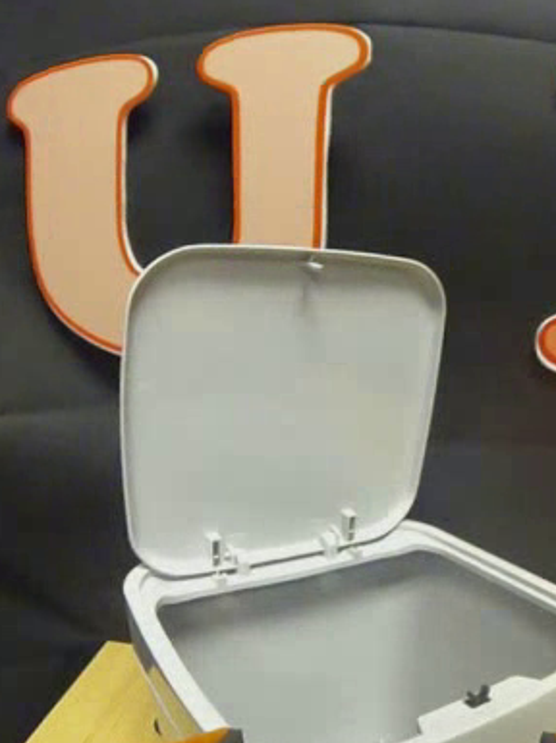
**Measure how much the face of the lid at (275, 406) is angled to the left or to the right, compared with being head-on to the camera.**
29 degrees to the right

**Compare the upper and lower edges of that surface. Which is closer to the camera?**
The upper edge

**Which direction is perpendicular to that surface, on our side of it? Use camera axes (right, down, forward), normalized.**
[0.47, 0.19, -0.86]

